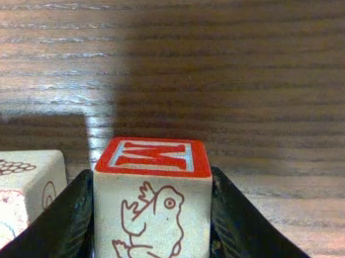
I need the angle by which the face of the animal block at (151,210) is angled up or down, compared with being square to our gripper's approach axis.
26° up.

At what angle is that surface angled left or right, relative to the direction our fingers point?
2° left.

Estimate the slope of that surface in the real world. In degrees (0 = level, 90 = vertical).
8°.

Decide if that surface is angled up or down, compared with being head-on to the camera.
Down.

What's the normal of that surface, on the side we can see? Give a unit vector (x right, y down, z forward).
(0.04, 0.13, -0.99)

